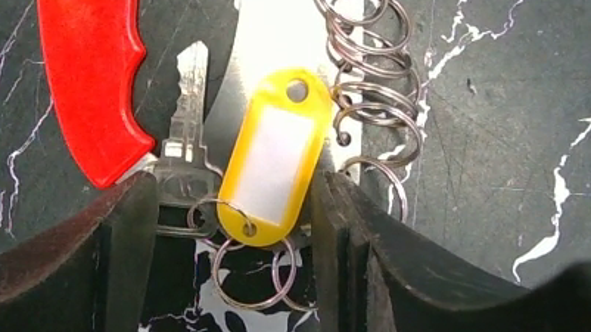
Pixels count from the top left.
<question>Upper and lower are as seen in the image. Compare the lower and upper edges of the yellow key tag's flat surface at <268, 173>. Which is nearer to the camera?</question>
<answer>upper</answer>
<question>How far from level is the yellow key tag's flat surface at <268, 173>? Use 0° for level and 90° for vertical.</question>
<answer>2°</answer>
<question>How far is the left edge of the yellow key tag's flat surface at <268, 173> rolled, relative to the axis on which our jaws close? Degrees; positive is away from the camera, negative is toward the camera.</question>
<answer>4</answer>
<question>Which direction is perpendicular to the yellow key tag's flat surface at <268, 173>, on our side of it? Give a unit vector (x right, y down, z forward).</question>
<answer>[0.01, 0.13, -0.99]</answer>
